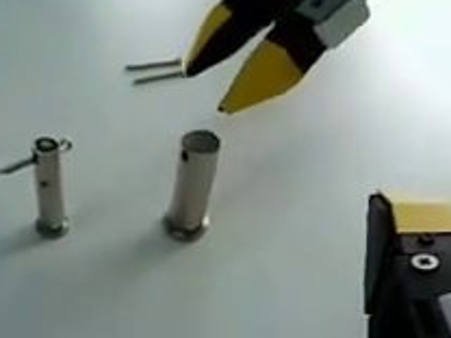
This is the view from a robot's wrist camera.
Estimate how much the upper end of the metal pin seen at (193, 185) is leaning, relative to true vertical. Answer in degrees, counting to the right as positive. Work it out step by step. Ends: upper (203, 130); lower (183, 240)
Axis, lower to upper (right, down, forward): [0.15, -0.73, -0.66]
Up: [0.17, -0.73, -0.66]
Result: -1
